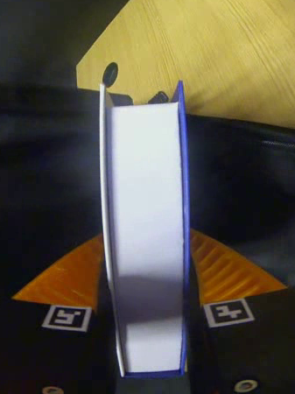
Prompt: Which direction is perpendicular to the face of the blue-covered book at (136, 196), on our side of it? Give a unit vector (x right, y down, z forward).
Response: (-0.08, 0.06, -0.99)

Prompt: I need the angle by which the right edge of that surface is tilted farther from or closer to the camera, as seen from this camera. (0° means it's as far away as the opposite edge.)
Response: 7 deg closer to the camera

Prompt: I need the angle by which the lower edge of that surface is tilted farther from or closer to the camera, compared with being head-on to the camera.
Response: 3 deg farther from the camera

